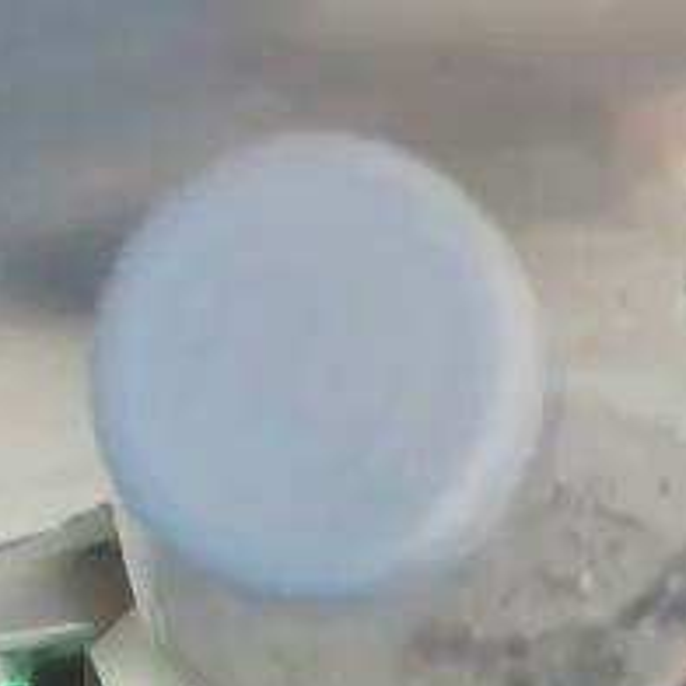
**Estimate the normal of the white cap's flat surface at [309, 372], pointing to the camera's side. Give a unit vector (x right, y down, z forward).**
[-0.13, -0.22, -0.97]

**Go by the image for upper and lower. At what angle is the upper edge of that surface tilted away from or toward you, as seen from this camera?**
Away from me by 12 degrees.

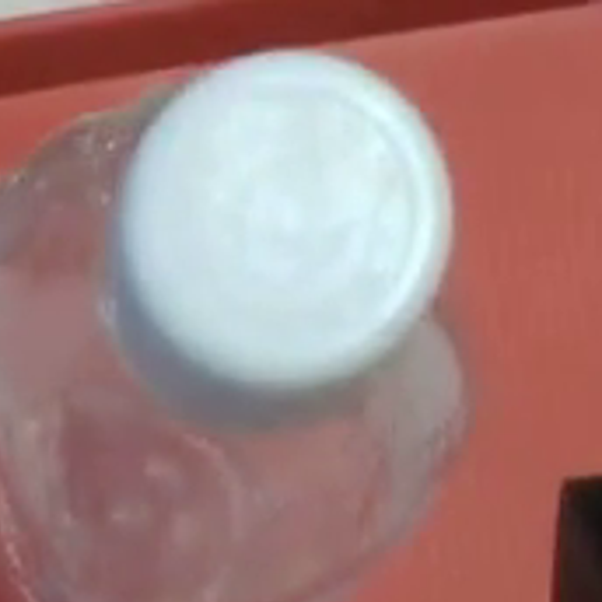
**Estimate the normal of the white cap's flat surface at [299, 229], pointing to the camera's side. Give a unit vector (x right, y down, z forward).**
[0.11, -0.11, -0.99]

